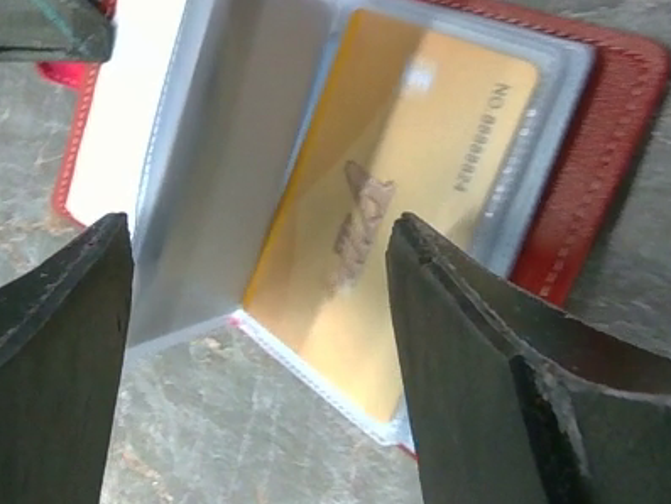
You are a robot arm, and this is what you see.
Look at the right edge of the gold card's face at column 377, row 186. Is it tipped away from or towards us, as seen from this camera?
Towards.
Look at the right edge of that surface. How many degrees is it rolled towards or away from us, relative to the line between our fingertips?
Towards by 40°.
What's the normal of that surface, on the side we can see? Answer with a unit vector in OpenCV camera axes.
[-0.57, 0.06, -0.82]
